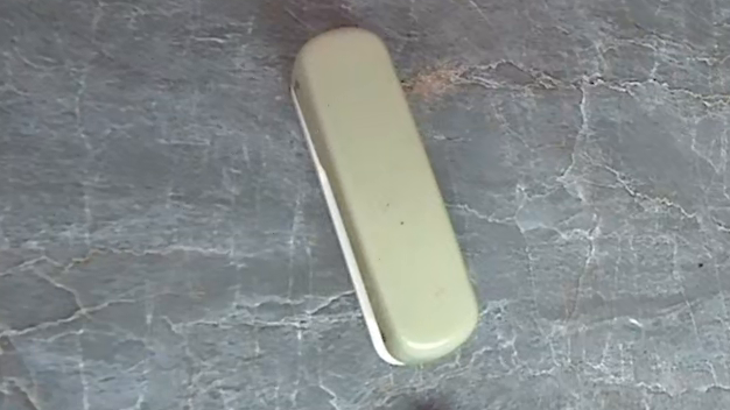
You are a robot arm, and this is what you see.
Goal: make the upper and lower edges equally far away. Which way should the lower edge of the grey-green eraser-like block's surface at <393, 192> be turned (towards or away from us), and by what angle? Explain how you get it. Normal (right, down, forward): [0.03, -0.17, -0.99]
Result: Turn it 10° away from us.
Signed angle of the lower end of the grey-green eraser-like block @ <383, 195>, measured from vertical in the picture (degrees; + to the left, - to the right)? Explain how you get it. Ends: lower <440, 357>; upper <327, 32>
Result: -19
